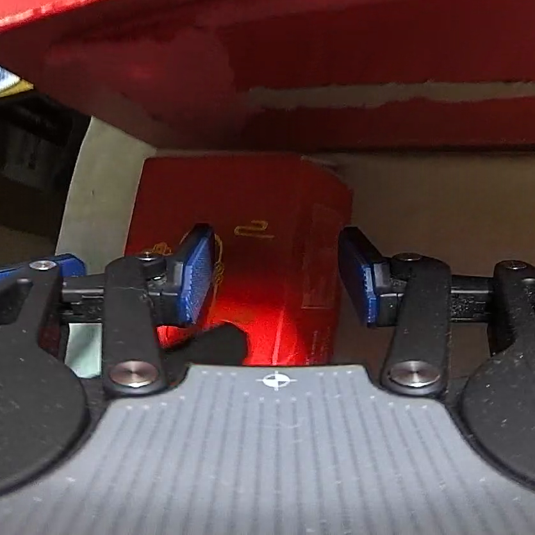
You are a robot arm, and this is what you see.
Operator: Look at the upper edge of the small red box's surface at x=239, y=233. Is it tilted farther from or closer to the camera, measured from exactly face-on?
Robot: farther
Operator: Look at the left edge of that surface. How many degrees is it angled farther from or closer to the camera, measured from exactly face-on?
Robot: farther by 34 degrees
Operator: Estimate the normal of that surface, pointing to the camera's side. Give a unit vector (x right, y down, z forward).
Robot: (-0.50, -0.08, -0.86)
